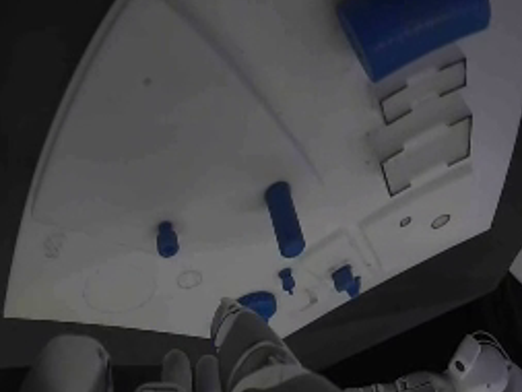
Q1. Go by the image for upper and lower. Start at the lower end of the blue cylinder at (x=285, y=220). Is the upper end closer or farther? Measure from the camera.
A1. farther

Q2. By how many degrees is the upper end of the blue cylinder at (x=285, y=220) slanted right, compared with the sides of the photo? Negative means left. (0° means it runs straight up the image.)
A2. -16

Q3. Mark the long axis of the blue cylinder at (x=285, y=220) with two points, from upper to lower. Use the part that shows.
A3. (x=274, y=184) and (x=295, y=257)

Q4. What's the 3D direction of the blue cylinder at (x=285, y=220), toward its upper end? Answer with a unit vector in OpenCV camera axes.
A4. x=-0.27, y=-0.78, z=0.57

